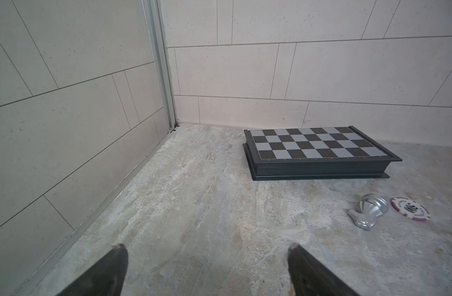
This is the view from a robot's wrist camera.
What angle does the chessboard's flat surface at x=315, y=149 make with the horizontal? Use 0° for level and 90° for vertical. 1 degree
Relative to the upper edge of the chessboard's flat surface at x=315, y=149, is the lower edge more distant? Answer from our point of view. no
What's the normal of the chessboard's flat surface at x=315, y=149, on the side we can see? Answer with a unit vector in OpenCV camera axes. (0.02, -0.84, -0.55)
